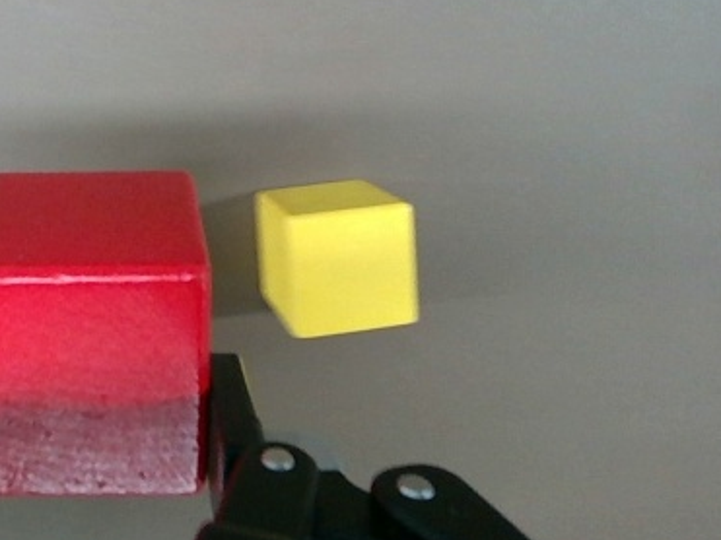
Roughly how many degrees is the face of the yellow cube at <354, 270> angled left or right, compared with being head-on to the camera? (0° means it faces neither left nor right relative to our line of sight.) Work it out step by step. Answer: Normal (right, down, forward): [0.31, 0.28, -0.91]
Result: Right by 18°.
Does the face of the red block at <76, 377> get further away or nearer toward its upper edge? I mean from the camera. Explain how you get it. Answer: Normal (right, down, forward): [0.26, 0.39, -0.88]
Result: Nearer.
